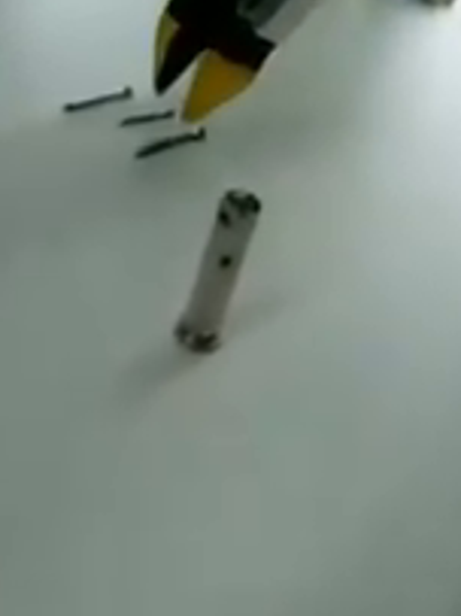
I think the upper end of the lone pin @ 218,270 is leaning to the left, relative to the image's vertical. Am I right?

No

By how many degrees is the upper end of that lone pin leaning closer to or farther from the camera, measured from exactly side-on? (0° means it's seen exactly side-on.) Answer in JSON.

{"direction": "closer", "degrees": 39}

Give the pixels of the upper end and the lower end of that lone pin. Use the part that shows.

246,190 and 191,350

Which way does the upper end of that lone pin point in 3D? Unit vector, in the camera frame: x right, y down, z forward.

x=0.26, y=-0.70, z=-0.66

